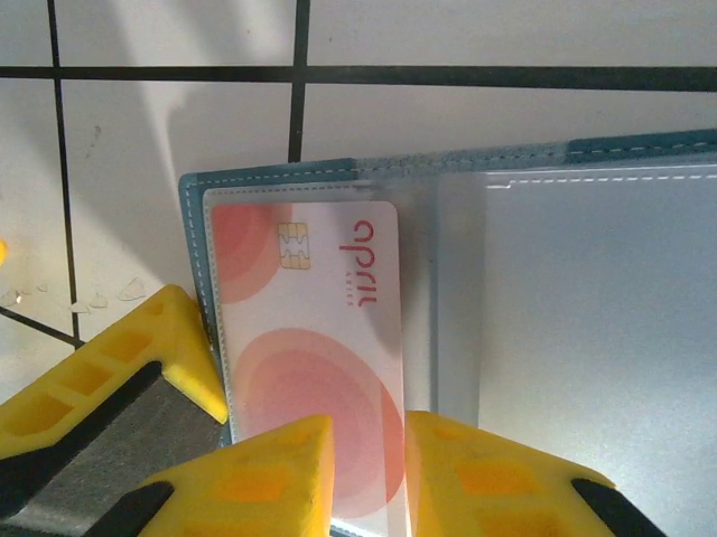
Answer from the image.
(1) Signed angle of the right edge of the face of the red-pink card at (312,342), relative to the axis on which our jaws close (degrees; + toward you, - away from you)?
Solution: 27
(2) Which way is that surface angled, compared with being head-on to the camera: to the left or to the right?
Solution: Left.
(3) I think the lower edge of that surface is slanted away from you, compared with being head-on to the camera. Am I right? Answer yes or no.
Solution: Yes.
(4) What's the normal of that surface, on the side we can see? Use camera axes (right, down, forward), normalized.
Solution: (-0.46, 0.19, -0.87)
